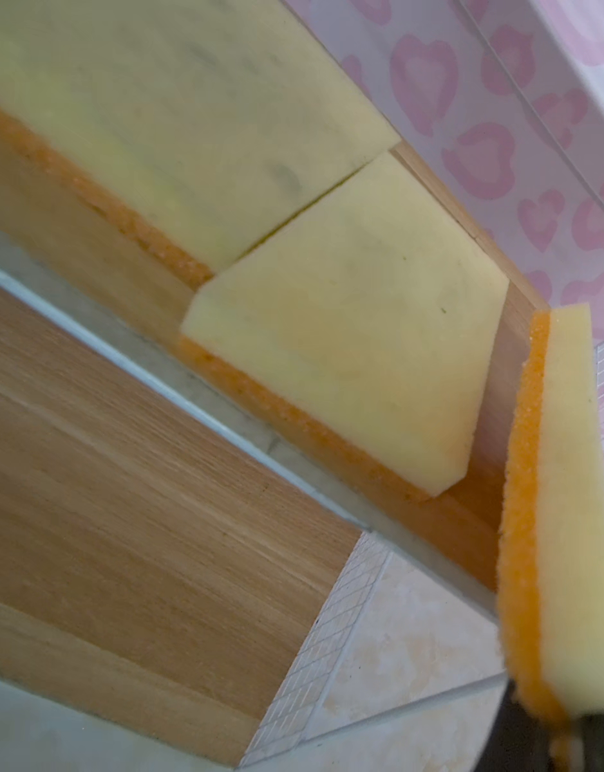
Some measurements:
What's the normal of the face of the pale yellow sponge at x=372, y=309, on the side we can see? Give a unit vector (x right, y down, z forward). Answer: [0.43, -0.50, -0.75]
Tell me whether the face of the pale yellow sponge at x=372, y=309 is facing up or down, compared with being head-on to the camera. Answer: up
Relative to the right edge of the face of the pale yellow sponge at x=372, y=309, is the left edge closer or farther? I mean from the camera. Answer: closer
